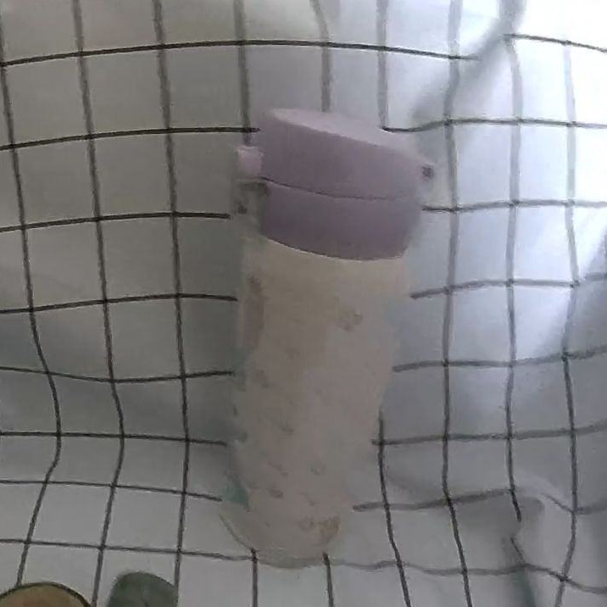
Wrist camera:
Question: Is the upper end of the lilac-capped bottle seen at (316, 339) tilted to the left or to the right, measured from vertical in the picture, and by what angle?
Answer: 8 degrees right.

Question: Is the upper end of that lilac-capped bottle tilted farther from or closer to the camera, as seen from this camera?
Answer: Closer.

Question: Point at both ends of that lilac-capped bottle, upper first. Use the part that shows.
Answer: (339, 114) and (279, 567)

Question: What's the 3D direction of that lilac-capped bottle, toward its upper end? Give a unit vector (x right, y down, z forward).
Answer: [0.12, -0.90, -0.42]

